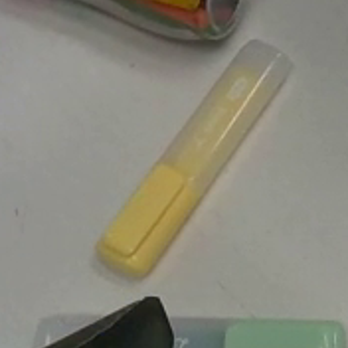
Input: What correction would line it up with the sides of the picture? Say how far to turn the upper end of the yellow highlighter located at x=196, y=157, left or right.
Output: Turn it 35° left
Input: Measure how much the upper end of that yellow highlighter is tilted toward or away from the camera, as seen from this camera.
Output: 24° away
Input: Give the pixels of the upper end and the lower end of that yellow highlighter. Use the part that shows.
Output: x=273, y=46 and x=117, y=270
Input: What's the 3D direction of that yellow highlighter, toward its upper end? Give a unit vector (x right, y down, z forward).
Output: (0.53, -0.77, 0.36)
